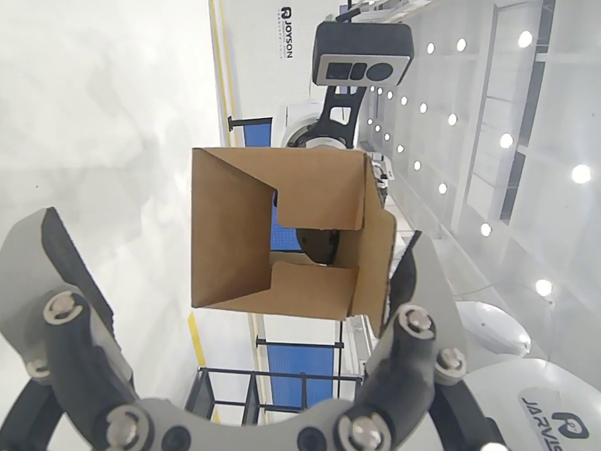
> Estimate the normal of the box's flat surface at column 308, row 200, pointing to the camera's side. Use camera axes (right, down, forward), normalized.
[-0.03, 0.25, -0.97]
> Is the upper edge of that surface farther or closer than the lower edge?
Closer.
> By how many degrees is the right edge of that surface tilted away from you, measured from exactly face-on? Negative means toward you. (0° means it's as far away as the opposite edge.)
0
